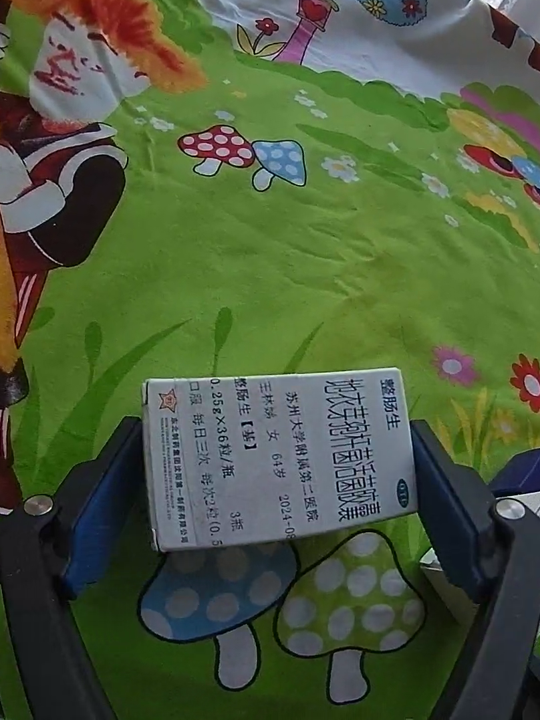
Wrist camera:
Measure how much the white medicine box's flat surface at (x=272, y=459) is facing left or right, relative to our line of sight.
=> 13 deg right
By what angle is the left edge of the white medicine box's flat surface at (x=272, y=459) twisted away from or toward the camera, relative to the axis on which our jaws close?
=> 12 deg toward
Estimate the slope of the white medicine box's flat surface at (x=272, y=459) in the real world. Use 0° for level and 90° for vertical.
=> 5 deg
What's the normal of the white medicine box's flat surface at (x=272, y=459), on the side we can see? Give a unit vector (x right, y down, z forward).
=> (0.21, -0.25, -0.94)
